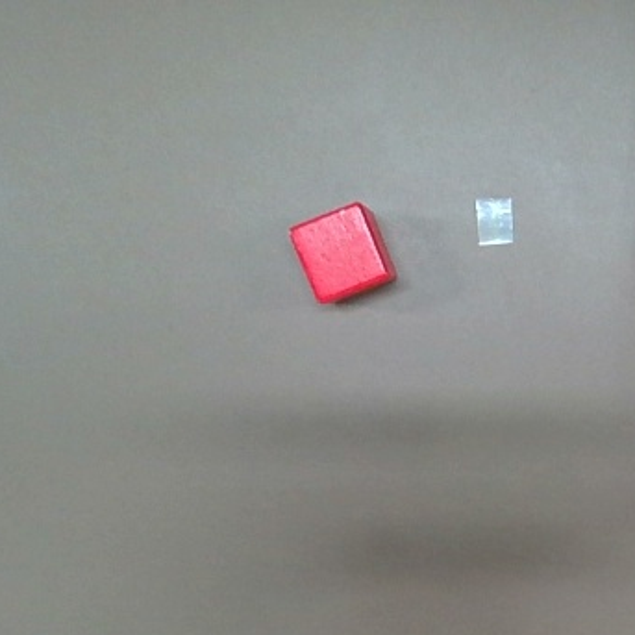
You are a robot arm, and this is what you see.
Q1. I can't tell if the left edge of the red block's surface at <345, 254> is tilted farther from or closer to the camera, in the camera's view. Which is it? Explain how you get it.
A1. Normal (right, down, forward): (-0.21, 0.06, -0.98)
Result: farther from the camera

